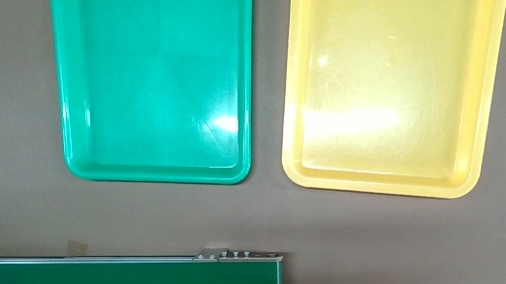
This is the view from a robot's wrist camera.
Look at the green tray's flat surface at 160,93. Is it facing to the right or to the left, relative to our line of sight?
To the left

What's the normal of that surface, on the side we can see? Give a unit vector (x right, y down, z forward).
[-0.17, -0.07, -0.98]

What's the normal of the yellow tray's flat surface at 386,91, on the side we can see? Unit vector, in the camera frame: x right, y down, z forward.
[-0.16, -0.05, -0.98]

